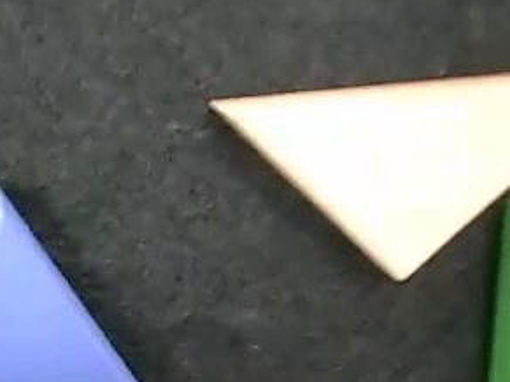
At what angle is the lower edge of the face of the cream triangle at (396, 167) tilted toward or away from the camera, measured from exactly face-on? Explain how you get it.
Normal (right, down, forward): x=0.30, y=0.13, z=-0.95
Result: away from the camera by 7 degrees
